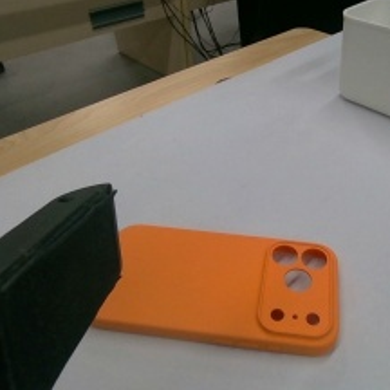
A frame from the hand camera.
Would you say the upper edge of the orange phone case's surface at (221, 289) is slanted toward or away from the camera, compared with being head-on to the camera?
away
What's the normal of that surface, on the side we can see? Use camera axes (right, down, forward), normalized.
[-0.11, -0.73, -0.67]
